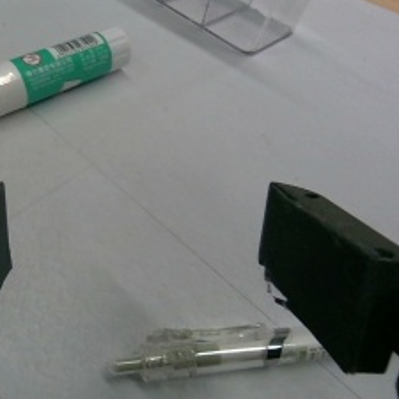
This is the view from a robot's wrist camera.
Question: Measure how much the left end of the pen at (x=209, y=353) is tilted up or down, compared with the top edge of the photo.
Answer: 7° down

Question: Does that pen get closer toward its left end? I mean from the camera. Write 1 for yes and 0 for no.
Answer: 1

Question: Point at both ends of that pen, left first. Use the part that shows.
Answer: (x=108, y=364) and (x=321, y=339)

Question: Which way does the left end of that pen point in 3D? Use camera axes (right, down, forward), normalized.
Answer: x=-0.93, y=0.07, z=-0.35

